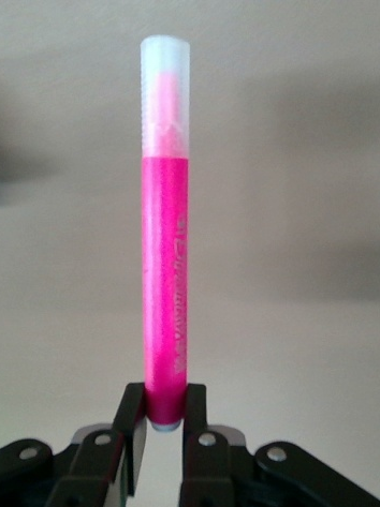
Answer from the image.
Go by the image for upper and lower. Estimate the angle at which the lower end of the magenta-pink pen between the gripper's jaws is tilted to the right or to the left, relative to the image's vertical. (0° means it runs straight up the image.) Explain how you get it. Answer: Ends: lower (165, 430); upper (165, 36)
Result: 0°
